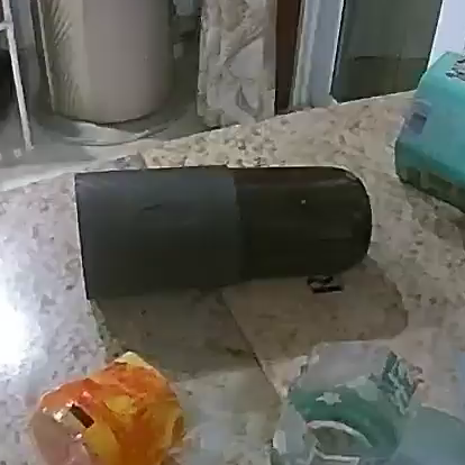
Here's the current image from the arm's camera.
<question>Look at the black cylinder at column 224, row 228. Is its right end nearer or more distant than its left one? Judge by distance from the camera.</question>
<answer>more distant</answer>
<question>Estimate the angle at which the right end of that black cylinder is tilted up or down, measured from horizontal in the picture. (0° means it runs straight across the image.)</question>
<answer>up by 3 deg</answer>
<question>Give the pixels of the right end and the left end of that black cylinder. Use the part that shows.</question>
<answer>column 371, row 223 and column 77, row 237</answer>
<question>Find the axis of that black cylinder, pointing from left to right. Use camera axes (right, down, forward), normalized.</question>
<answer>[0.97, -0.05, 0.25]</answer>
